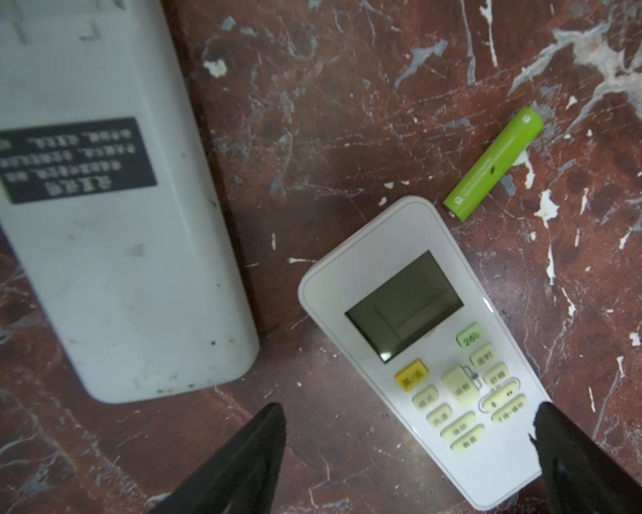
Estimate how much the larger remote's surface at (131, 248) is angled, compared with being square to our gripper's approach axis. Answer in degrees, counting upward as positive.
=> 12
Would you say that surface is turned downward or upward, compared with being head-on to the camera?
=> down
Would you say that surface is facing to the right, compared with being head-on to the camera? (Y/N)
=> N
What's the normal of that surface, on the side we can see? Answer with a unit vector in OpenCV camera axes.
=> (-0.14, 0.26, -0.96)
